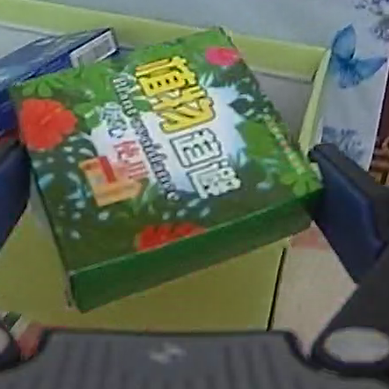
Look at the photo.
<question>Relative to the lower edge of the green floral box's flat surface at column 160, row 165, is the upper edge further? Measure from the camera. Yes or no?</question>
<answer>yes</answer>
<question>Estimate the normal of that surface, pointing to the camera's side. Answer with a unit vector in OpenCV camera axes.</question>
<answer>(0.00, -0.53, -0.85)</answer>
